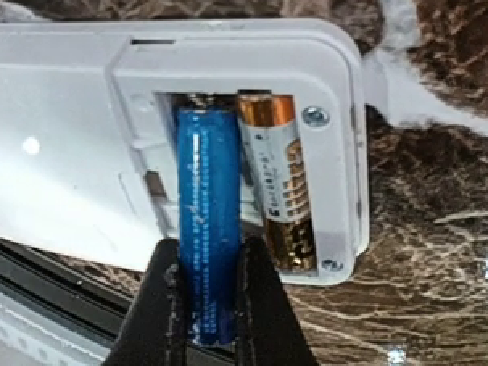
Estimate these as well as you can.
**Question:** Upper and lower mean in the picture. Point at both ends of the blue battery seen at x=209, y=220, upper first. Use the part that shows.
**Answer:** x=206, y=95 and x=212, y=345

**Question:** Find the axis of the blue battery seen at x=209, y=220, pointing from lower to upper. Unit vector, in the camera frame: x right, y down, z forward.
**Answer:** [-0.02, -0.95, -0.30]

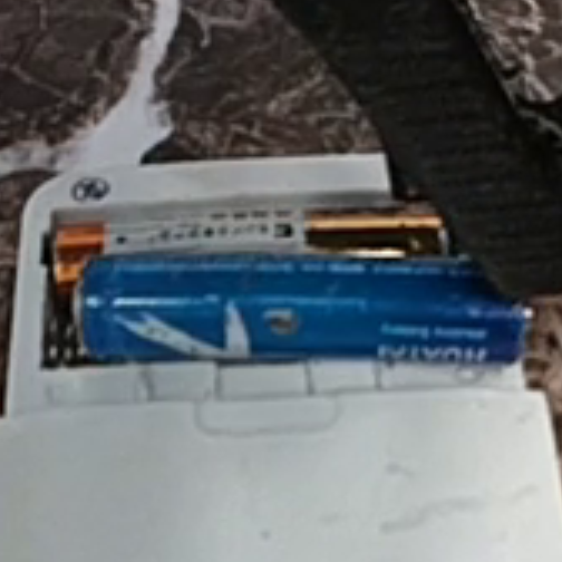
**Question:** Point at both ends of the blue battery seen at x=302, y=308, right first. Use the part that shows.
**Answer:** x=527, y=315 and x=78, y=308

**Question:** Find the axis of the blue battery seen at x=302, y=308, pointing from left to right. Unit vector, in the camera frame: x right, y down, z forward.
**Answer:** [1.00, 0.01, -0.05]

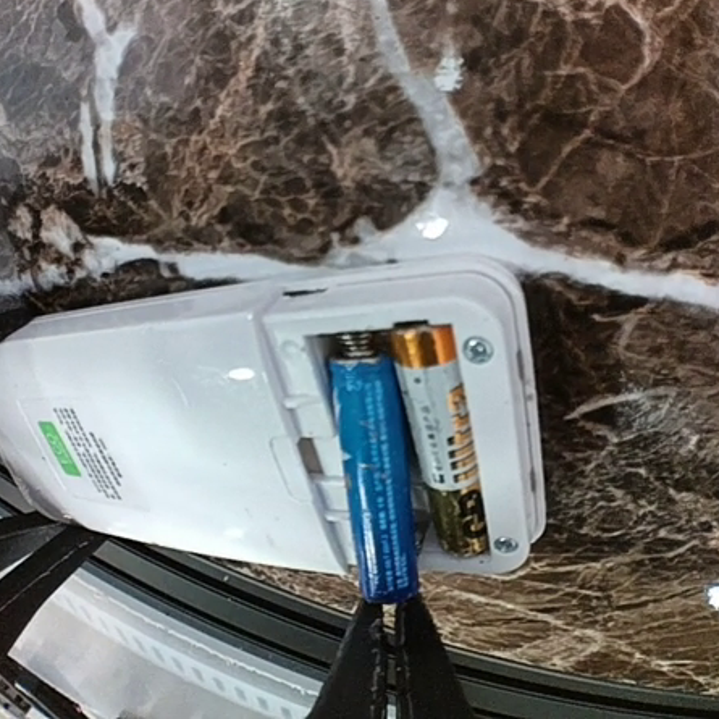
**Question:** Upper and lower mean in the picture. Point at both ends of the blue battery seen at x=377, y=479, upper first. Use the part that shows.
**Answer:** x=362, y=355 and x=393, y=602

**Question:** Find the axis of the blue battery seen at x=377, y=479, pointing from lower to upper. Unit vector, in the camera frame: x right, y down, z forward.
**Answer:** [-0.12, -0.96, -0.25]

